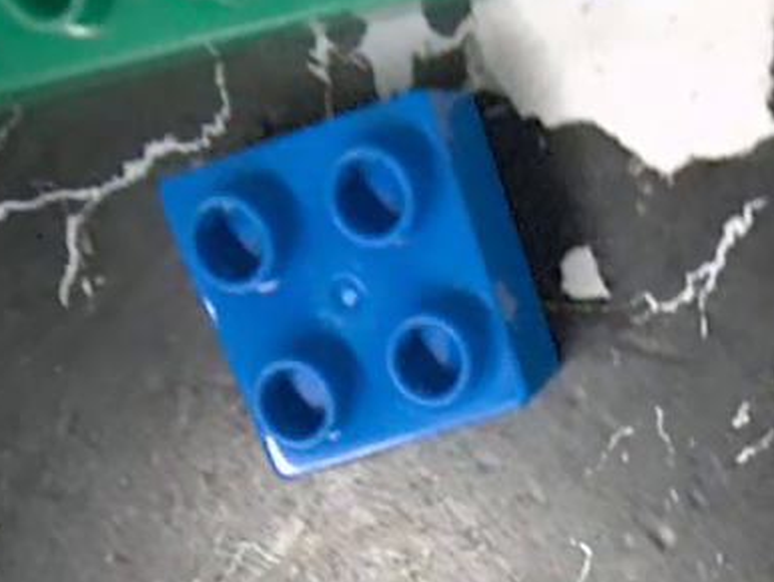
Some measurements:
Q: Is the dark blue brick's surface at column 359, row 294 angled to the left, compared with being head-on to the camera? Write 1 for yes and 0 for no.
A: 1
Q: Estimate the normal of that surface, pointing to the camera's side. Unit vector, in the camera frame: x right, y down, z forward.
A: x=-0.29, y=0.12, z=-0.95
